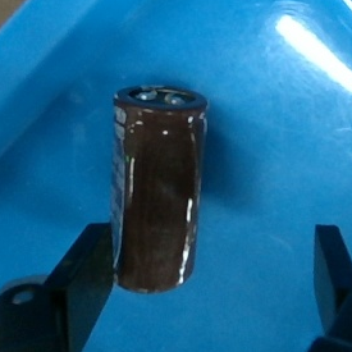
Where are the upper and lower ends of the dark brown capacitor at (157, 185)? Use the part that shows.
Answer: (160, 87) and (155, 291)
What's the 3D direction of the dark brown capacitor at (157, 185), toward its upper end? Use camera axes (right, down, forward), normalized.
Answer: [0.02, -0.92, -0.39]
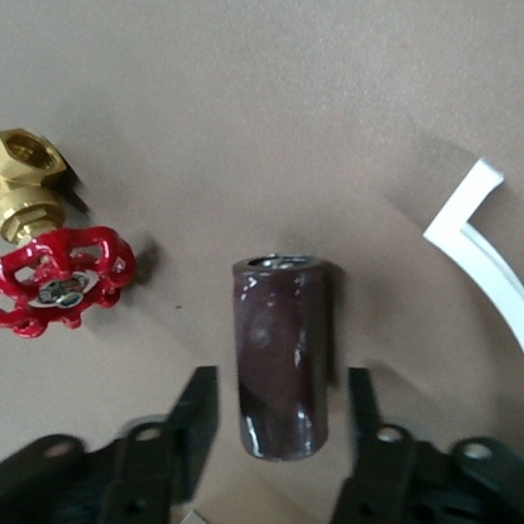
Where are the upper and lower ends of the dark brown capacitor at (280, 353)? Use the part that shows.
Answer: (275, 255) and (285, 460)
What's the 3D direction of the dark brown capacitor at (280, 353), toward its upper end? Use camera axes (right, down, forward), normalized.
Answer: [-0.05, -0.99, -0.13]
